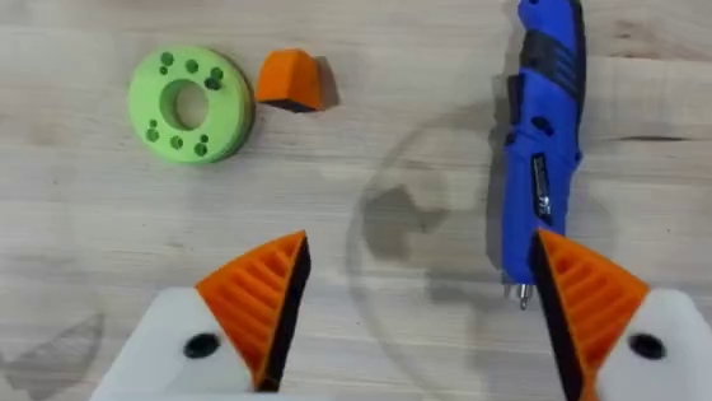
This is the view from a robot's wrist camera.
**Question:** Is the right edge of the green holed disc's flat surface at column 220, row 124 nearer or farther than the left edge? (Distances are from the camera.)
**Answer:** nearer

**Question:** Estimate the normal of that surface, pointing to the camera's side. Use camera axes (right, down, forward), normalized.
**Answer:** [-0.17, 0.10, -0.98]

